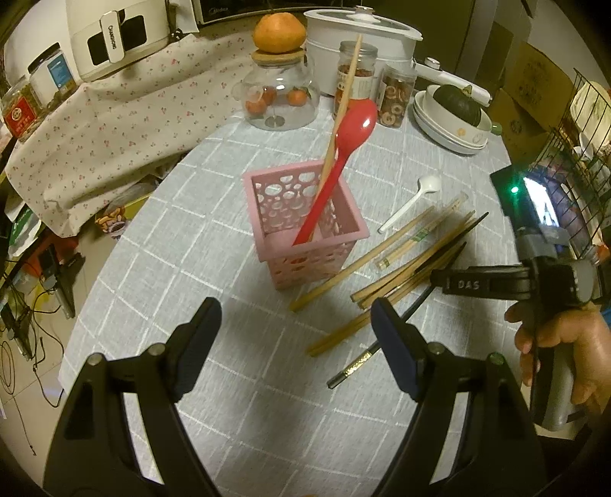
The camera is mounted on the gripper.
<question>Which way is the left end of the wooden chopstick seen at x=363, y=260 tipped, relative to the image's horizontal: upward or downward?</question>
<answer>downward</answer>
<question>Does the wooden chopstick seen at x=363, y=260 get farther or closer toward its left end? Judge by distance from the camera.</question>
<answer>closer</answer>
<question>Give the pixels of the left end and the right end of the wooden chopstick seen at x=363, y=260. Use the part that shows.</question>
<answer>x=290, y=309 and x=433, y=207</answer>
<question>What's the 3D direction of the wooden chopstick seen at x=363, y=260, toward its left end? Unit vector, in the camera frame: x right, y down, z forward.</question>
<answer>x=-0.82, y=0.48, z=-0.30</answer>
